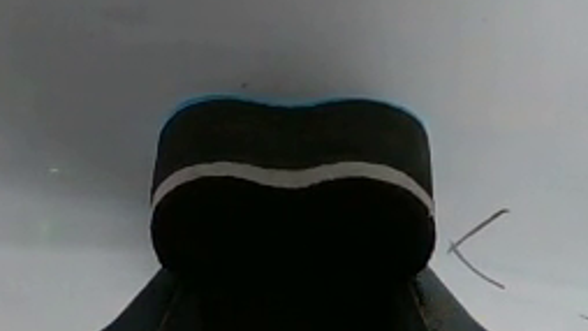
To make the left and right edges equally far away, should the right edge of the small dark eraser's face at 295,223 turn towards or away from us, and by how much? turn it towards us by 6°
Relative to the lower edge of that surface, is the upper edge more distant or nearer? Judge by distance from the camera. nearer
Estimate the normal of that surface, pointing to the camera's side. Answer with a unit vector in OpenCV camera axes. (0.08, 0.49, -0.87)
